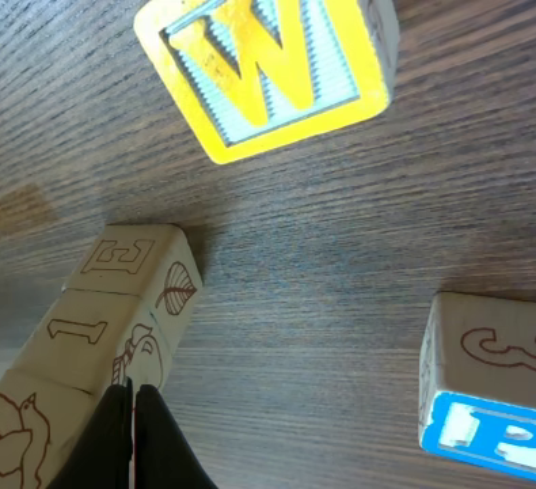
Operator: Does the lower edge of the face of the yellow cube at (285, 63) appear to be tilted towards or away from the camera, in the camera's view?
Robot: away
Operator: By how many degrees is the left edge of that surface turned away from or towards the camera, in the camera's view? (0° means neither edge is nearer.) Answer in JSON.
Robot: {"direction": "away", "degrees": 9}
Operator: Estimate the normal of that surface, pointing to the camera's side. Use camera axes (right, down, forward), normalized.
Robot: [-0.20, 0.67, -0.72]
